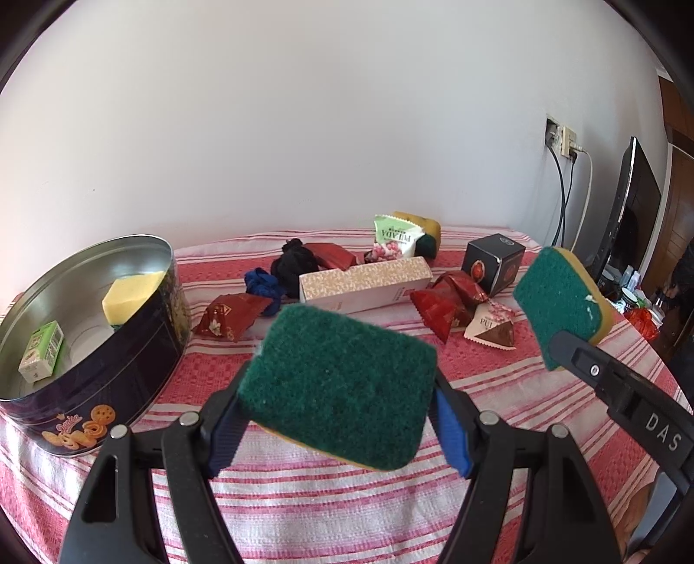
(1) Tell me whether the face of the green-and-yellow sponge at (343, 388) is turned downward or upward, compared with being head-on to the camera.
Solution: upward
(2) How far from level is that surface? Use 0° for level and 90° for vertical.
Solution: 18 degrees
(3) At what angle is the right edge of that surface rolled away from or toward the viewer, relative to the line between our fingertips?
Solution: 3 degrees away from the viewer
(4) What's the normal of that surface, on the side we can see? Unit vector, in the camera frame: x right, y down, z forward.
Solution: x=0.08, y=-0.64, z=-0.77
